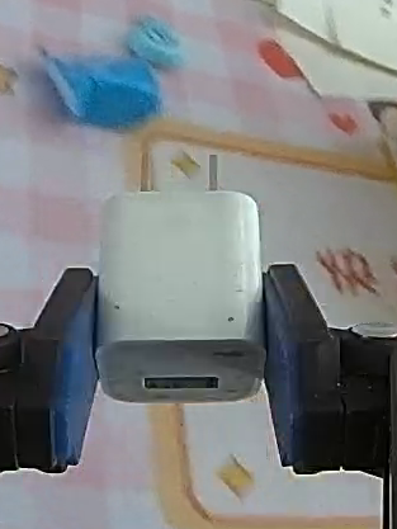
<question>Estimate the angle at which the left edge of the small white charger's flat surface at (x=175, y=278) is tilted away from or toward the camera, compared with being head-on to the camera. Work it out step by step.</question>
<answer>Normal (right, down, forward): (-0.02, -0.56, -0.83)
Result: 3° away.</answer>
